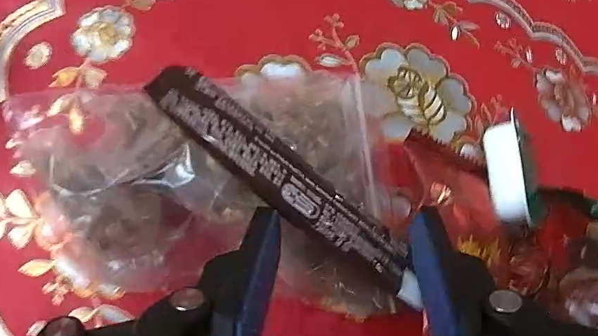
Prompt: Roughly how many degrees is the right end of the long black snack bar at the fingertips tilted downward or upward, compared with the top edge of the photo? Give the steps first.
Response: Ends: right (410, 276); left (156, 73)
Result: 39 degrees down.

